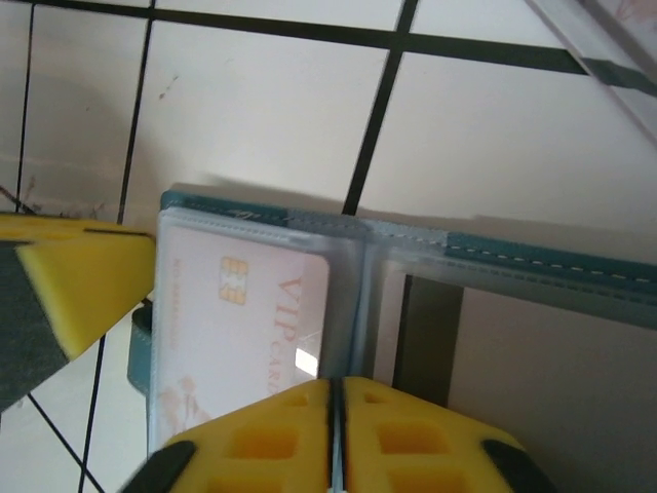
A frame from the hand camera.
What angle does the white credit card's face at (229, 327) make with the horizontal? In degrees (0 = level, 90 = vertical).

5°

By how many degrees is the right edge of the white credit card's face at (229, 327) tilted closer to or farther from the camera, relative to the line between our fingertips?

29° closer

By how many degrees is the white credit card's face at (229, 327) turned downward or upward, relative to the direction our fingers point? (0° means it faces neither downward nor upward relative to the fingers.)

22° up

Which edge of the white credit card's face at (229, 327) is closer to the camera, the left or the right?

right

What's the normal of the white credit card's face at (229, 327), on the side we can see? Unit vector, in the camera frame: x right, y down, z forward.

x=-0.49, y=0.06, z=-0.87

